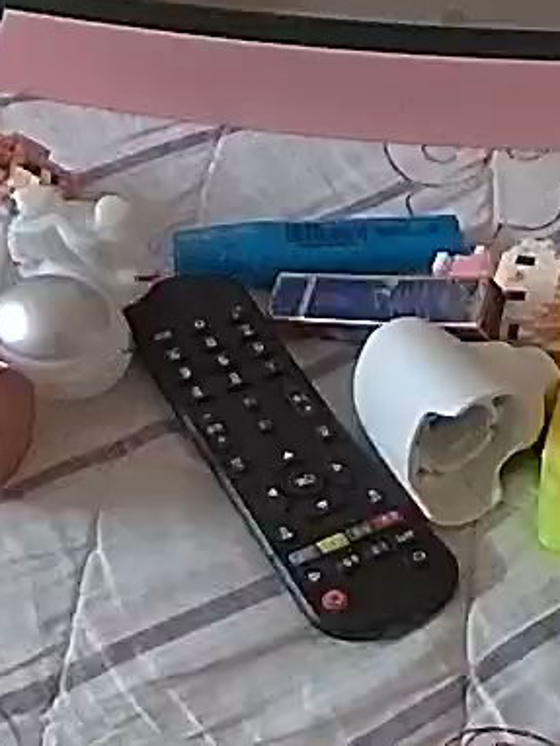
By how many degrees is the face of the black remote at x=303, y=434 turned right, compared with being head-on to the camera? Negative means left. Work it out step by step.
Normal (right, down, forward): x=-0.05, y=-0.60, z=-0.80
Result: -3
